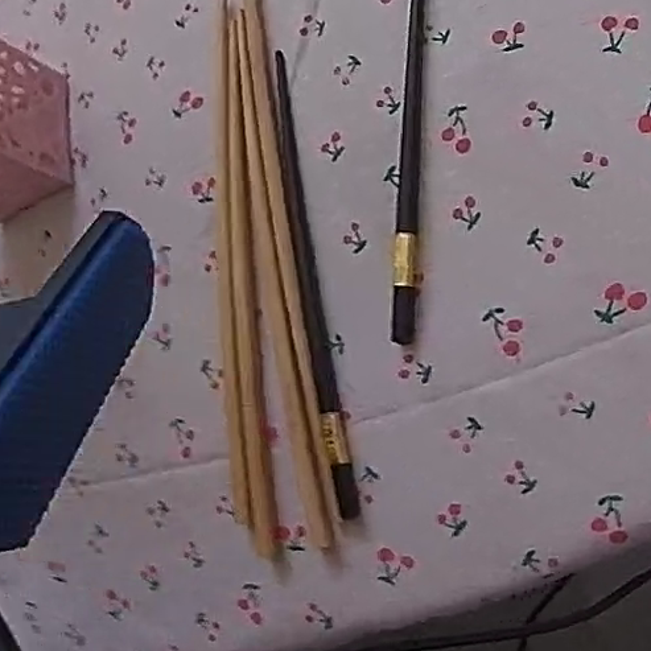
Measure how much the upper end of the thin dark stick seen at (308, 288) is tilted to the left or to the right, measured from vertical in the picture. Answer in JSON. {"direction": "left", "degrees": 9}
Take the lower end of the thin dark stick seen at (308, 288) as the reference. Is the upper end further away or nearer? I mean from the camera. further away
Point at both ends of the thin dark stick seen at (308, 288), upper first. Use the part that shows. (277, 51) and (352, 520)
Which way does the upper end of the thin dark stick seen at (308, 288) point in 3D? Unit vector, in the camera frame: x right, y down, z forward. [-0.15, -0.97, 0.19]
